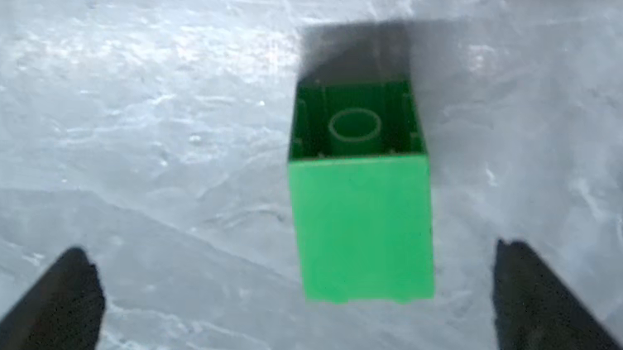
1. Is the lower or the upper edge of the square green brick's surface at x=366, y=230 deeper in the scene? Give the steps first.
Normal (right, down, forward): (-0.03, 0.62, -0.78)
Result: lower
